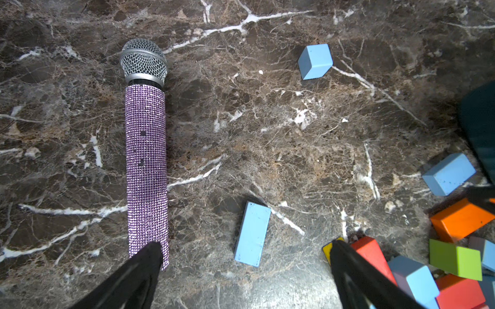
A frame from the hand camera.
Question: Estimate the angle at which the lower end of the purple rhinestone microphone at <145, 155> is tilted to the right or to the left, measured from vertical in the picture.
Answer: to the right by 1°

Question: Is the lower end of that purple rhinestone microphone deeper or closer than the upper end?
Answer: closer

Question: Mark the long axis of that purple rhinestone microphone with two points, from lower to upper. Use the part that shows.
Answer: <147, 274> and <143, 38>

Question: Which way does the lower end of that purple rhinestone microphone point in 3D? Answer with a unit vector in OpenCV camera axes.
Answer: [0.10, 0.99, -0.11]

